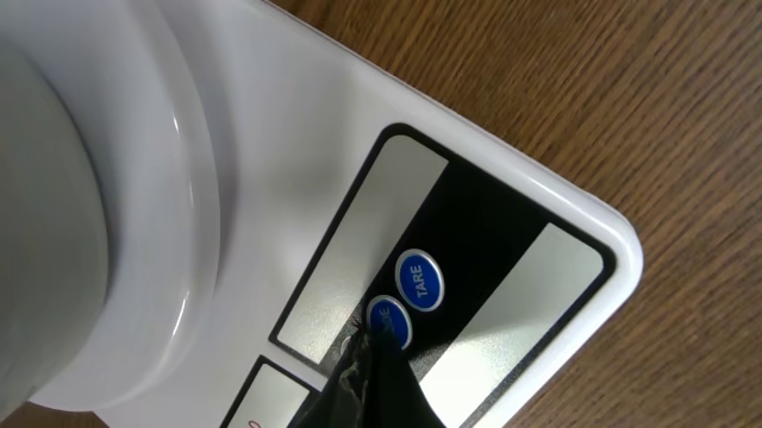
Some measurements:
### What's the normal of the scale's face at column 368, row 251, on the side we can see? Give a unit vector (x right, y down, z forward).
[-0.26, 0.23, -0.94]

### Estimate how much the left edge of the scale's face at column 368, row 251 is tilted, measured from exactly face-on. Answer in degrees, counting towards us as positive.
-18

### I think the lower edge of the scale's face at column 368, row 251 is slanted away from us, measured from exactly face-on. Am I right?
yes

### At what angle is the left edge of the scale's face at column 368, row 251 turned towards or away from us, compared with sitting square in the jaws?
15 deg away from us

